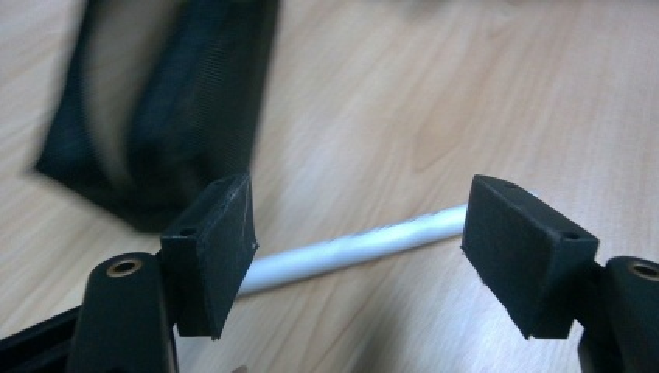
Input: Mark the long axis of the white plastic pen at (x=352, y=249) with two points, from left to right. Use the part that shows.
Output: (x=235, y=282) and (x=471, y=216)
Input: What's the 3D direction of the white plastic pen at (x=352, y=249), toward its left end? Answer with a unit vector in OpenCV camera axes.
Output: [-0.96, 0.24, -0.15]
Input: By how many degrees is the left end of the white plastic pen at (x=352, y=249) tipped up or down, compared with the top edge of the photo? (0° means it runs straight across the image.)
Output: down by 16°
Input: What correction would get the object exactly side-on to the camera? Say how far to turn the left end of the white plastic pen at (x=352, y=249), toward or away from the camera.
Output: turn it away from the camera by 11°
